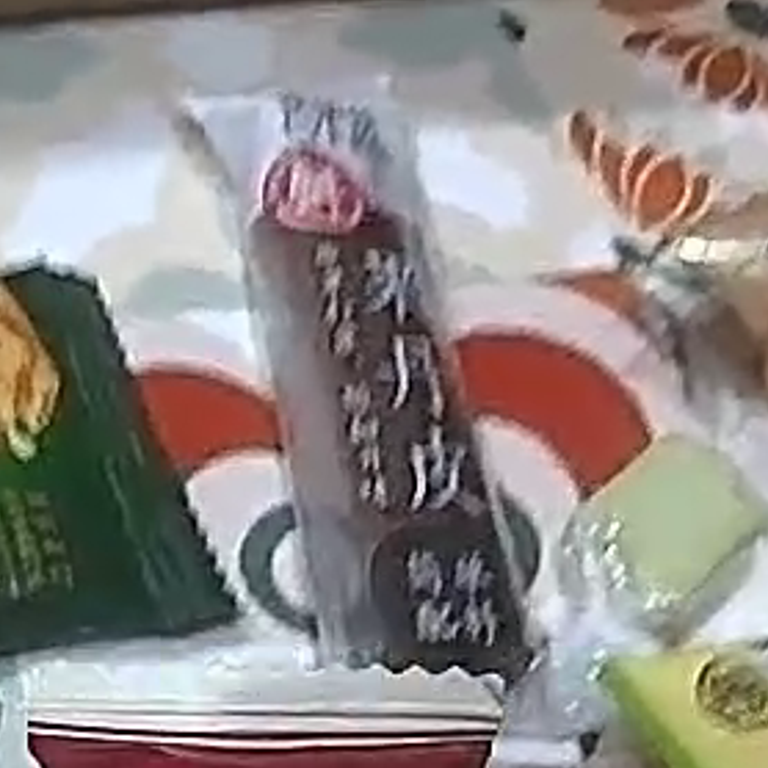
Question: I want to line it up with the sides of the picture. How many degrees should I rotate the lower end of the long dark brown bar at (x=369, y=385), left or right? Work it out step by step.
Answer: Ends: lower (x=435, y=703); upper (x=300, y=67)
Result: Turn it 12 deg left.

